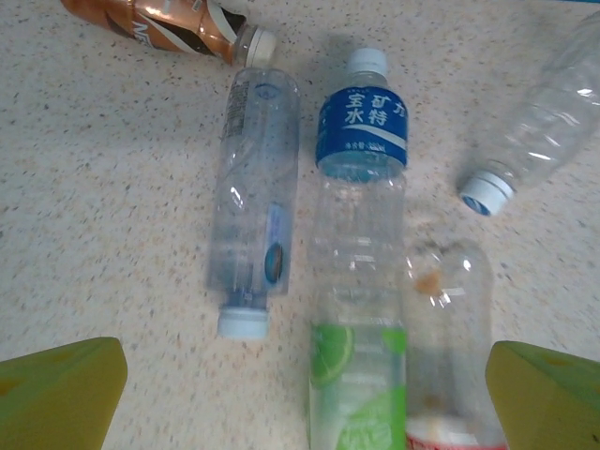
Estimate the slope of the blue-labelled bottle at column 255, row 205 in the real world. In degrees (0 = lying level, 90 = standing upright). 3°.
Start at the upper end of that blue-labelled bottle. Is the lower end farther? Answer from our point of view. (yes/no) No.
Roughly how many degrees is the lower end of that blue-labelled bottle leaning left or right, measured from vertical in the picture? Left by 4°.
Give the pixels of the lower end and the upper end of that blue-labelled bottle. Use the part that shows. column 247, row 339 and column 265, row 68
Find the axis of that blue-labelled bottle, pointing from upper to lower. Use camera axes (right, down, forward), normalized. [-0.05, 0.99, -0.16]
